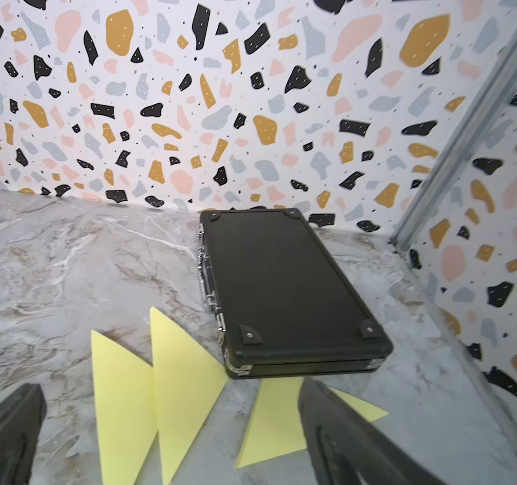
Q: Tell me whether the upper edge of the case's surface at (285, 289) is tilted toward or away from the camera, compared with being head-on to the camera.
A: Away.
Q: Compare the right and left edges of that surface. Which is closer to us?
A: Left.
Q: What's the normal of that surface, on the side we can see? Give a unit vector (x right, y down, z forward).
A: (0.20, -0.77, -0.61)
